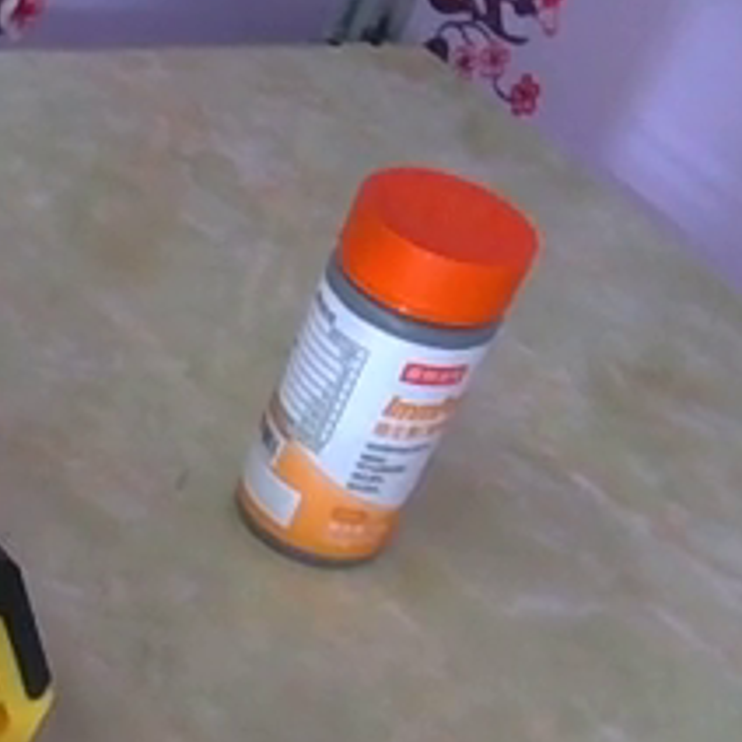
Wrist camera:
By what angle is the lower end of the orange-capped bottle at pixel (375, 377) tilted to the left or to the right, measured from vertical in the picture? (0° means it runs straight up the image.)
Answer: to the left by 24°
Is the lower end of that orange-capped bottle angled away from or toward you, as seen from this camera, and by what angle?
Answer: away from me by 26°
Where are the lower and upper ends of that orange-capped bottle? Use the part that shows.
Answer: (296, 557) and (461, 178)
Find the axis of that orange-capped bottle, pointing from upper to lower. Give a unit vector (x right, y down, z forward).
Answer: [-0.34, 0.83, 0.44]
